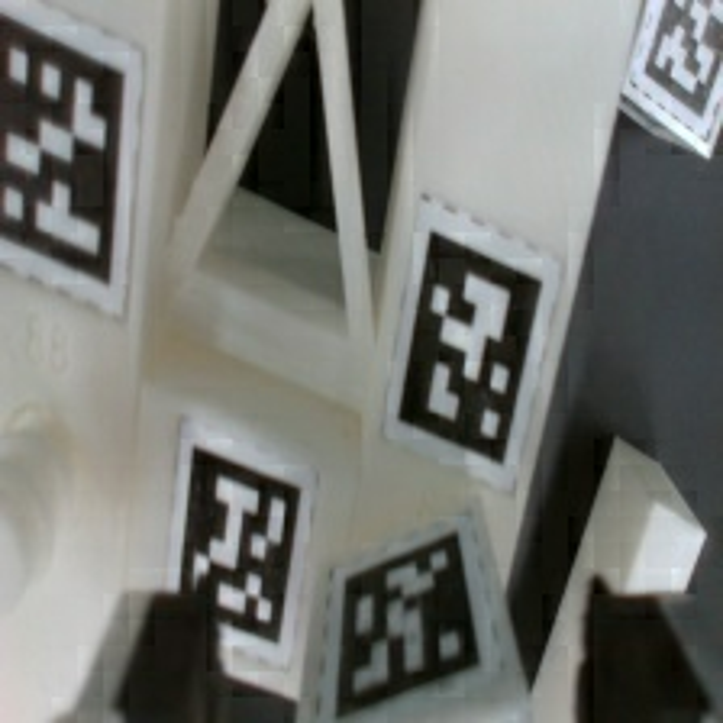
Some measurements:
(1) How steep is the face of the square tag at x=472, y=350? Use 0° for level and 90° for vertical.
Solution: 3 degrees
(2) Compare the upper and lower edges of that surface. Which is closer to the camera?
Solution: The upper edge
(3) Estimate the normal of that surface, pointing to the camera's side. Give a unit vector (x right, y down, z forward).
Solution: (-0.01, 0.31, -0.95)
